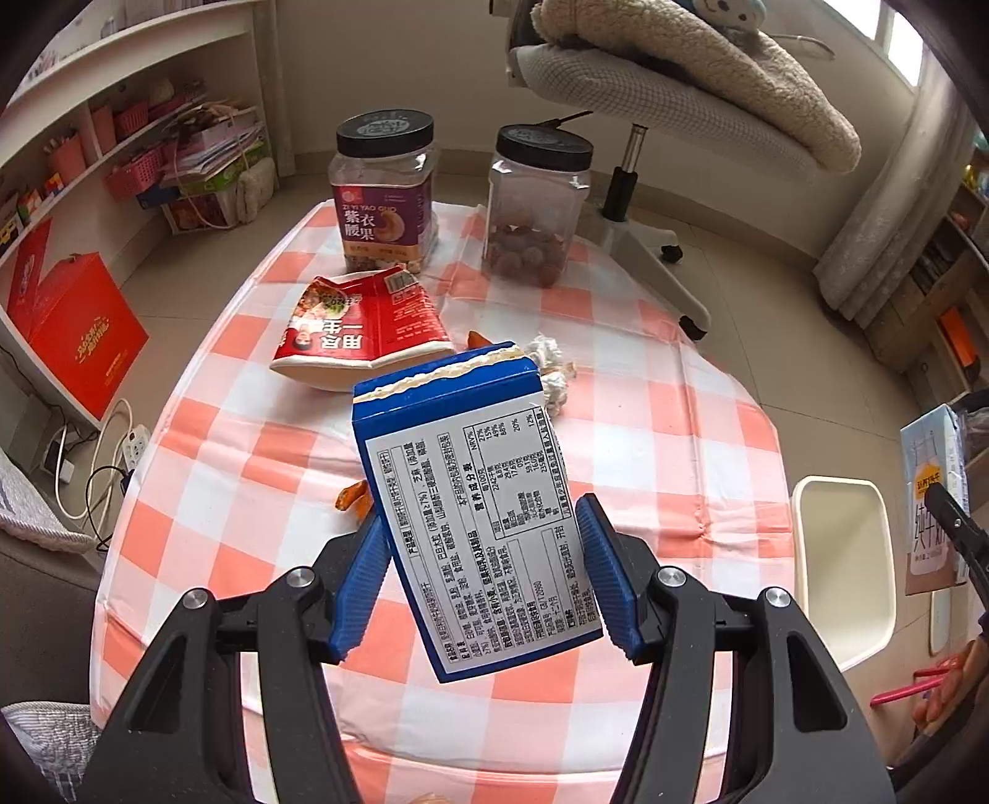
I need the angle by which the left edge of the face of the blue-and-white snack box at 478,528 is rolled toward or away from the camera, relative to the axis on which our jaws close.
3 deg toward the camera
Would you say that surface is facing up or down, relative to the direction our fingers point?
Up
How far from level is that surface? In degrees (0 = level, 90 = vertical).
25 deg
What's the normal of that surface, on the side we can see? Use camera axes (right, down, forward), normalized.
(0.08, -0.13, -0.99)
